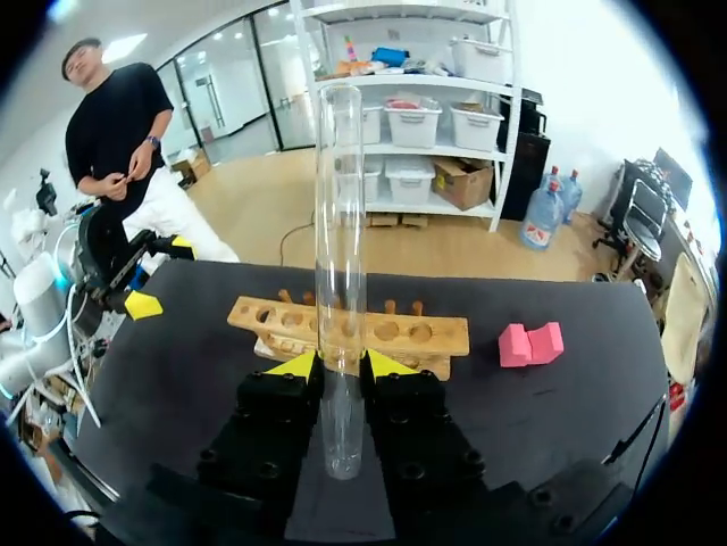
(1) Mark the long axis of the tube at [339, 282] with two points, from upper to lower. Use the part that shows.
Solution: [340, 84] and [343, 479]
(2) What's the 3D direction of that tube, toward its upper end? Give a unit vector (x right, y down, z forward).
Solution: (-0.01, -1.00, 0.07)
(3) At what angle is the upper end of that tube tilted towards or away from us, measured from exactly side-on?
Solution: Away from us by 3 deg.
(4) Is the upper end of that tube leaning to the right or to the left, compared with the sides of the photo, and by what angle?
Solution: 0 deg.
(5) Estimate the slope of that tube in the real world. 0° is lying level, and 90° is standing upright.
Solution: 38 deg.
